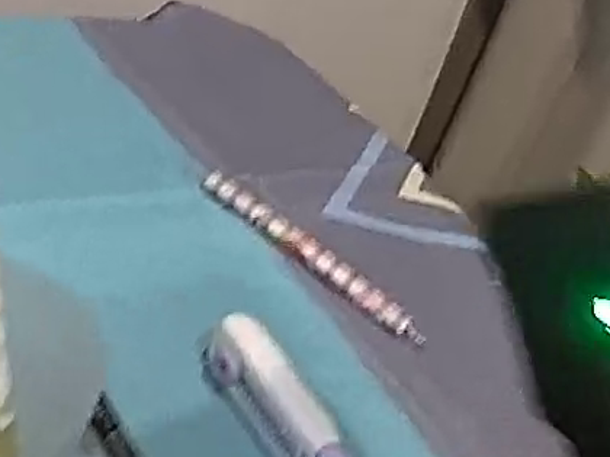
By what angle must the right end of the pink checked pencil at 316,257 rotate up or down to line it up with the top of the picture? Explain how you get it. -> Ends: right 423,342; left 206,176
Result: turn it up by 37 degrees
